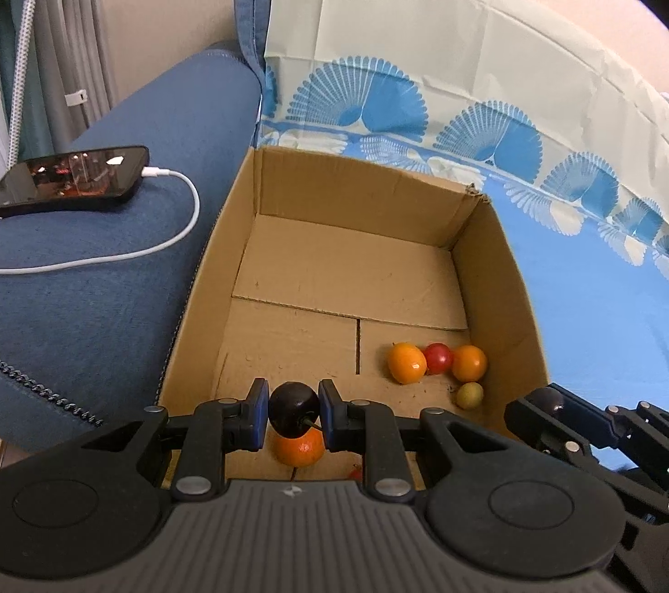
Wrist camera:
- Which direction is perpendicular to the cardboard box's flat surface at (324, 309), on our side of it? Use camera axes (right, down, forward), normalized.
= [0.19, -0.55, -0.81]
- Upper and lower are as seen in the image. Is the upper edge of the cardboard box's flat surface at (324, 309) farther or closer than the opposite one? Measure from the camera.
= farther
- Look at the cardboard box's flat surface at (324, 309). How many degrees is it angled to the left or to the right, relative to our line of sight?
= 12° to the right
